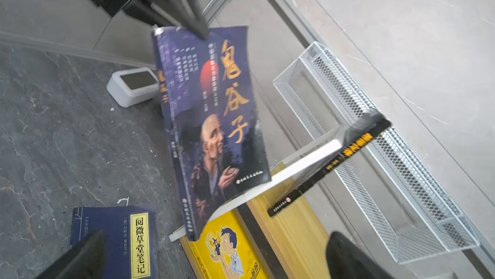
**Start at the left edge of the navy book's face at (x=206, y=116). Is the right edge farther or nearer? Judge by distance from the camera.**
farther

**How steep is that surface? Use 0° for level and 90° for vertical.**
39 degrees

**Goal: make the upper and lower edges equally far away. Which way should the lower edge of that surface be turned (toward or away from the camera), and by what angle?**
turn it 6 degrees toward the camera

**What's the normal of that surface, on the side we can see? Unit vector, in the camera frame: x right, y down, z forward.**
(0.84, 0.12, -0.52)

